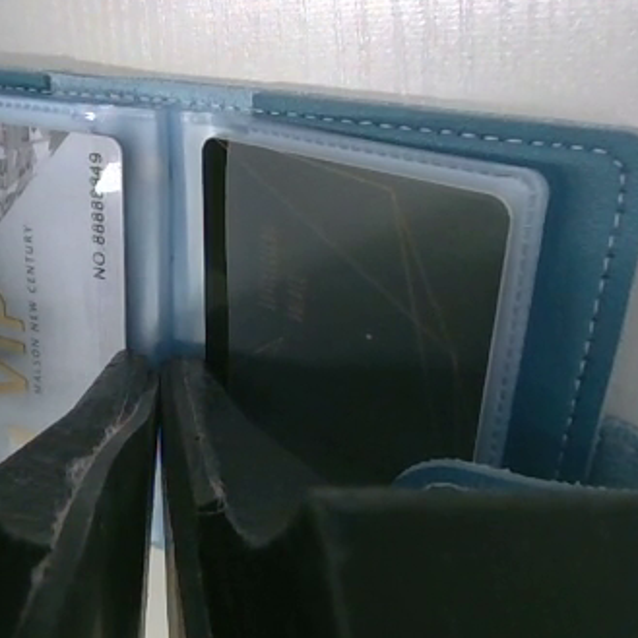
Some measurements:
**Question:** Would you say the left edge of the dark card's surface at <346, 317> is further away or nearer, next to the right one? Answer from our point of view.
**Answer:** Further away.

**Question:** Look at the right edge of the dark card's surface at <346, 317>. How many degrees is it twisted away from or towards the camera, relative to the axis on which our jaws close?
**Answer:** Towards by 42°.

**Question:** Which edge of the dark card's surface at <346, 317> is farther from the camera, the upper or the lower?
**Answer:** Lower.

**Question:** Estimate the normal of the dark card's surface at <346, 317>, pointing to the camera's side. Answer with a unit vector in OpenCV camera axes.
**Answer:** [-0.54, 0.29, -0.79]

